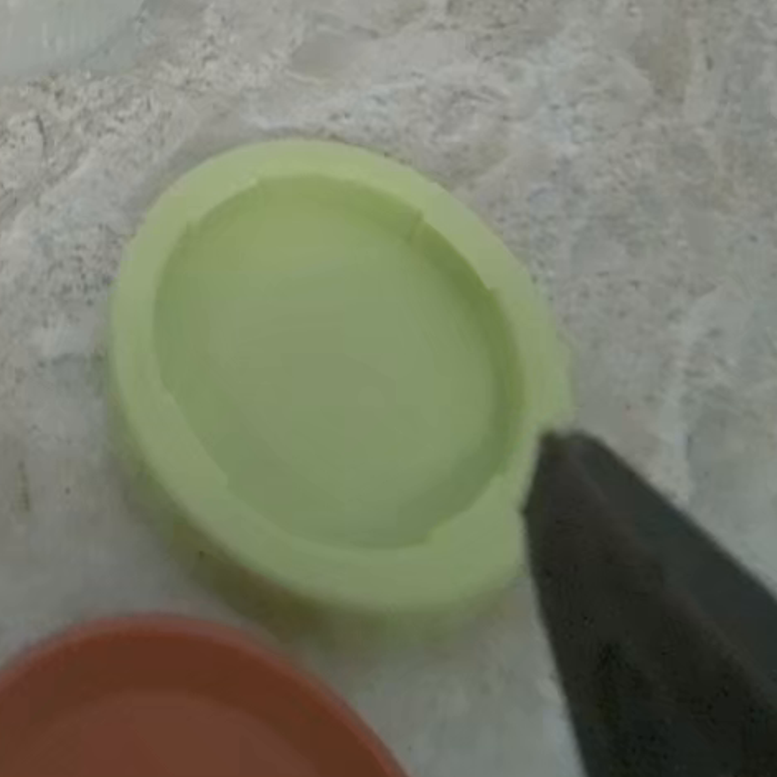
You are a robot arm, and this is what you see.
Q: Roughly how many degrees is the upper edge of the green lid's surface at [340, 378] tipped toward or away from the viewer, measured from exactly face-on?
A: away by 20°
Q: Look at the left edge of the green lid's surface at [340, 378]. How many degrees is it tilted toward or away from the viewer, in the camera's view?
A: toward by 13°
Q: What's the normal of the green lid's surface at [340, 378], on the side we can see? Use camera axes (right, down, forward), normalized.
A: [0.24, -0.33, -0.91]
